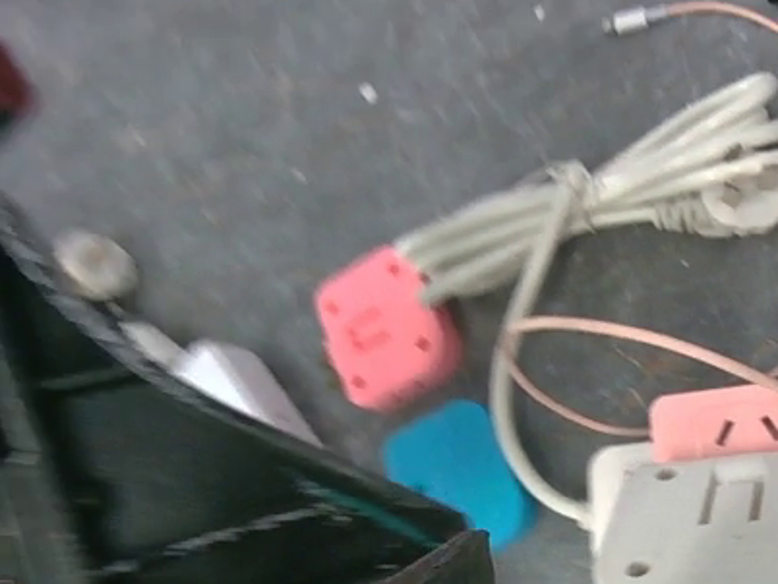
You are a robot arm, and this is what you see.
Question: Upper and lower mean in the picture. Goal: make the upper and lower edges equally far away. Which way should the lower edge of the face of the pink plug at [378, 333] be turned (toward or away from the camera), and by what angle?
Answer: turn it away from the camera by 17 degrees

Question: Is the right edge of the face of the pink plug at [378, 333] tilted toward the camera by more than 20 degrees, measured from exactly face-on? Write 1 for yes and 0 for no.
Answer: 1

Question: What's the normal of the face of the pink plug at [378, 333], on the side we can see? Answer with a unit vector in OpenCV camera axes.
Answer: [-0.60, -0.27, -0.76]

